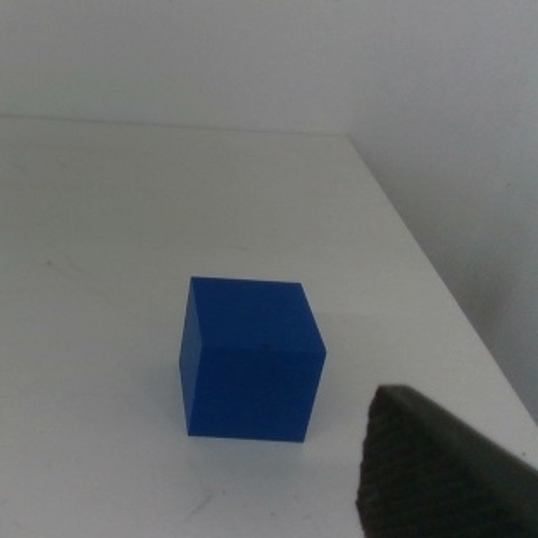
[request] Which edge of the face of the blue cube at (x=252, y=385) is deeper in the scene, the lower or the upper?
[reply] The lower edge.
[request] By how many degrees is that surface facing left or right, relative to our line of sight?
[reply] 11 degrees right.
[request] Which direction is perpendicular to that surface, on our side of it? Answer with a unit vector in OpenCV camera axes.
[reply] [0.16, 0.58, -0.80]
